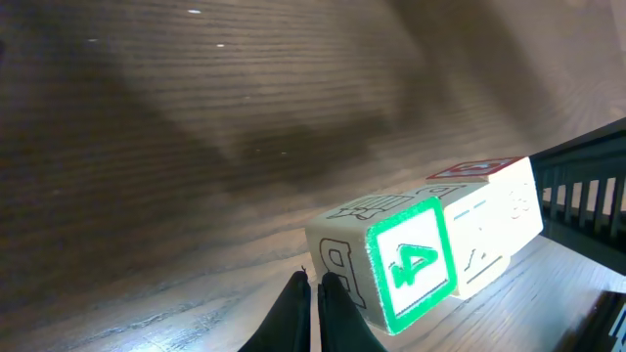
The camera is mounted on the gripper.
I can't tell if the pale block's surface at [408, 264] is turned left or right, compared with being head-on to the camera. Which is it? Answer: right
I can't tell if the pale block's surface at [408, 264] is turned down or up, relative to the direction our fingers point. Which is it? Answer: up
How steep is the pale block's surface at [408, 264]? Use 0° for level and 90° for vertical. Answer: 8 degrees
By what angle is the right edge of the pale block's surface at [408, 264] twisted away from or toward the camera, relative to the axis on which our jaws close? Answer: 28 degrees away
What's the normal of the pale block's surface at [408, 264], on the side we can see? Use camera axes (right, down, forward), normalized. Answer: (0.47, -0.04, -0.88)
